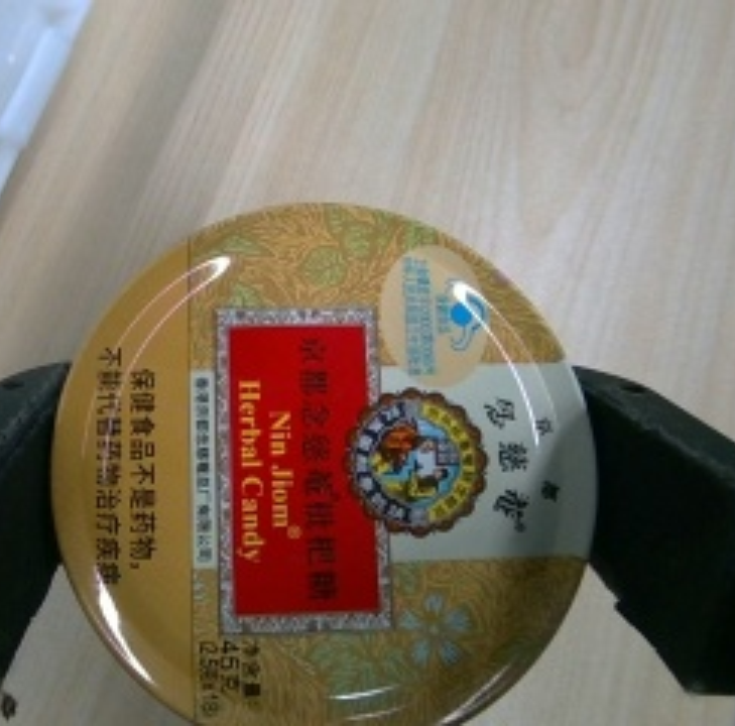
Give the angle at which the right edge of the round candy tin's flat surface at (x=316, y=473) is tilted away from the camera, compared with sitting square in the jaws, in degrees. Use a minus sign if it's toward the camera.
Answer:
1
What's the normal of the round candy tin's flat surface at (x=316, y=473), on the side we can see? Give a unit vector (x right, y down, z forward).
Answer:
(0.18, -0.15, -0.97)
